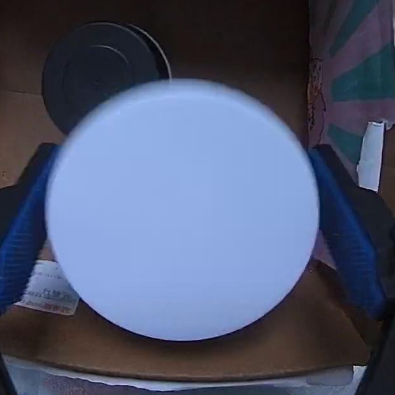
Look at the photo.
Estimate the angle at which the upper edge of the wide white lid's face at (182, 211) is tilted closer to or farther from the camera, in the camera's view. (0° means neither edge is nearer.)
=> 8° closer
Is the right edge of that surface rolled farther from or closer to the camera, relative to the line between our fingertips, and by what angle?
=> 1° closer
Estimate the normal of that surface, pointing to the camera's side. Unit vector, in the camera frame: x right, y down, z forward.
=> (0.02, 0.10, -0.99)
